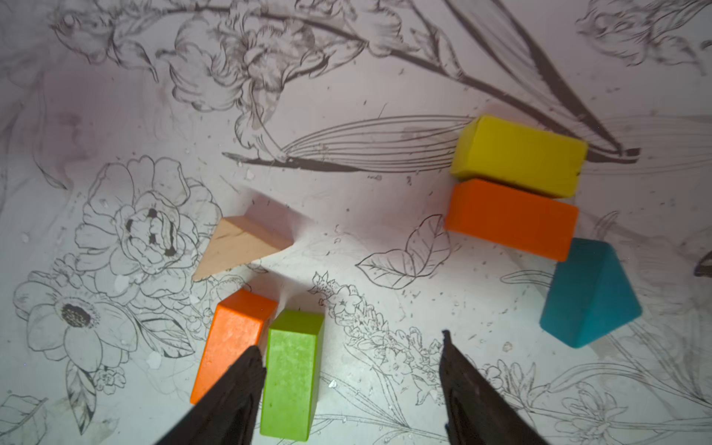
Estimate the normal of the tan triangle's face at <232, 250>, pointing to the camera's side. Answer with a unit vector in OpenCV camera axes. [-0.02, 0.05, -1.00]
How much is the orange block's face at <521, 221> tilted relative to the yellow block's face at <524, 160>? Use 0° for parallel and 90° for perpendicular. 2 degrees
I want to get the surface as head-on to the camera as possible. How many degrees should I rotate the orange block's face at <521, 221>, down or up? turn it 3 degrees up
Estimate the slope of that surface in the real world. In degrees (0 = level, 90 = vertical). 1 degree
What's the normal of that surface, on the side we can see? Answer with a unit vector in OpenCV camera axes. [-0.01, 0.05, -1.00]
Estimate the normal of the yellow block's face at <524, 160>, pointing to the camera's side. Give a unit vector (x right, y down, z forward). [-0.02, 0.07, -1.00]
